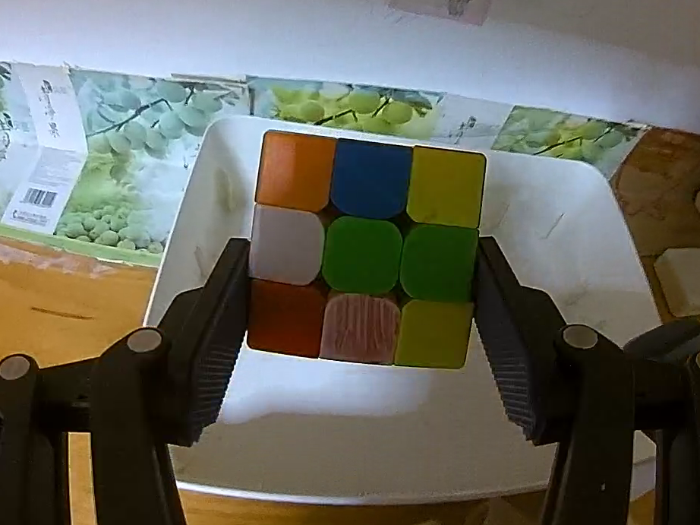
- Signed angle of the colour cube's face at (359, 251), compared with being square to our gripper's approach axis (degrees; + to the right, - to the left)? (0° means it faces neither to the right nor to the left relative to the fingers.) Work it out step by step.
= Normal (right, down, forward): x=0.00, y=0.16, z=-0.99
Fingers: x=0.00, y=-0.53, z=0.85
Result: 0
